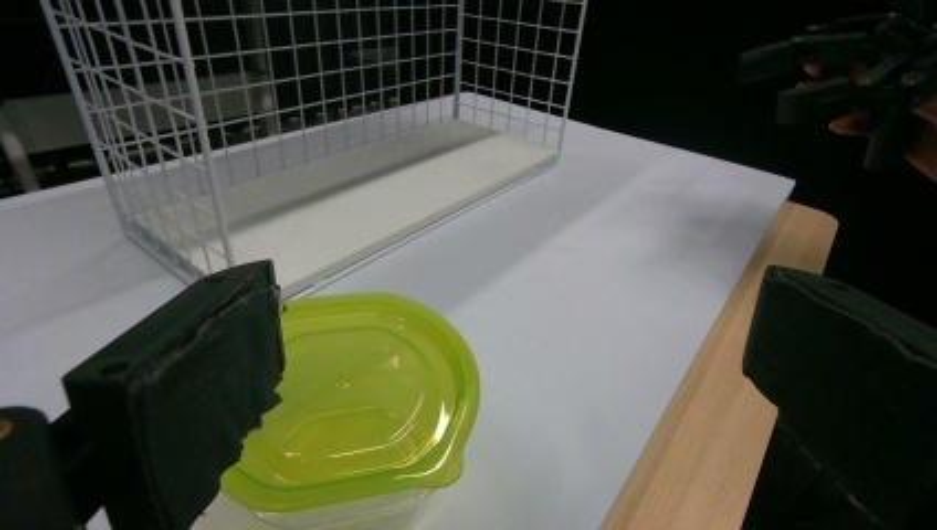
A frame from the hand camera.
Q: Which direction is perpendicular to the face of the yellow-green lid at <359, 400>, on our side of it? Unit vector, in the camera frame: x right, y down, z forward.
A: (0.12, -0.80, -0.59)
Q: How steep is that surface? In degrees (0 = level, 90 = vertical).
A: 3 deg
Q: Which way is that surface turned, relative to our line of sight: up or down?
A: up
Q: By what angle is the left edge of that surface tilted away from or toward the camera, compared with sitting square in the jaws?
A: toward the camera by 7 deg
